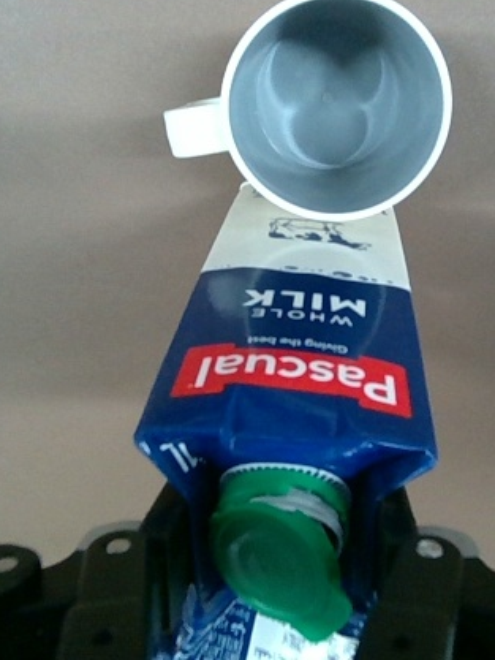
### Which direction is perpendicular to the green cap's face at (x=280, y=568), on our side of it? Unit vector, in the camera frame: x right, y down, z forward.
(-0.36, 0.29, -0.88)

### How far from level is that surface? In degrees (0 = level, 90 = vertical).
17°

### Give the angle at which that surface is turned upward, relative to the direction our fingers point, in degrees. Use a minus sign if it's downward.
-8

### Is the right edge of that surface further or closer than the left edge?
Closer

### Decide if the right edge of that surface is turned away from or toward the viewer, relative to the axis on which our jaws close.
Toward

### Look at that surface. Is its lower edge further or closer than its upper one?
Further

